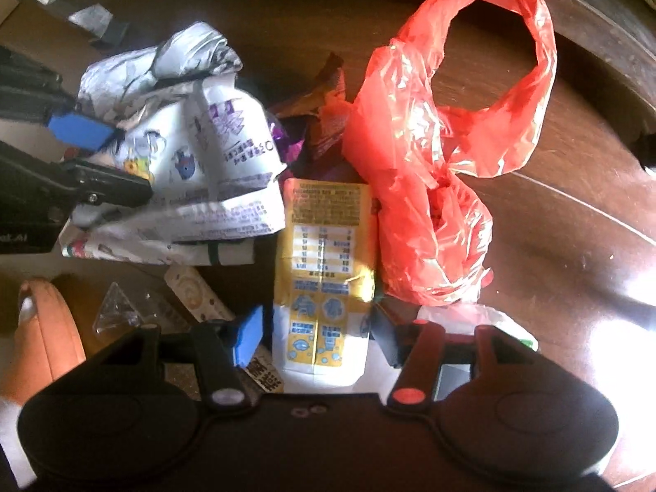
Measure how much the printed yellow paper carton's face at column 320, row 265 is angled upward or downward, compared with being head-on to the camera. 5 deg downward
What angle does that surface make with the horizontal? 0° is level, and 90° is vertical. 7 deg
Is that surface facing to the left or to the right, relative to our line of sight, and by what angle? 2 deg to the left
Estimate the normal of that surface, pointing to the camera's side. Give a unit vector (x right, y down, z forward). [-0.02, 0.02, -1.00]
